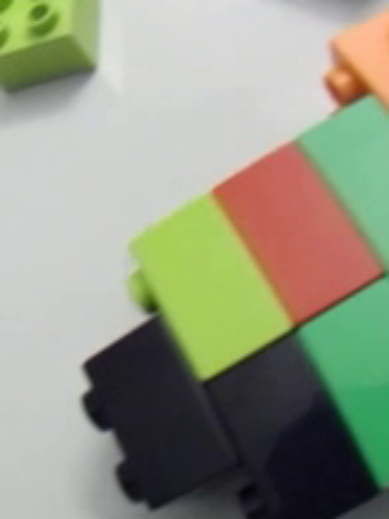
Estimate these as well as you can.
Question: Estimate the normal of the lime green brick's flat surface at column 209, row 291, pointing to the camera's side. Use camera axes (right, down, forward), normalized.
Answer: x=-0.25, y=-0.30, z=-0.92

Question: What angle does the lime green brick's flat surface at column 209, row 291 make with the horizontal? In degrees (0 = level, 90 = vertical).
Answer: 1 deg

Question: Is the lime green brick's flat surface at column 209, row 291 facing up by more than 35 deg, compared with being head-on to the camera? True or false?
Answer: False

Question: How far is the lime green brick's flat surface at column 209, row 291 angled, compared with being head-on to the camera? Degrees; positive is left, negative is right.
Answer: 13

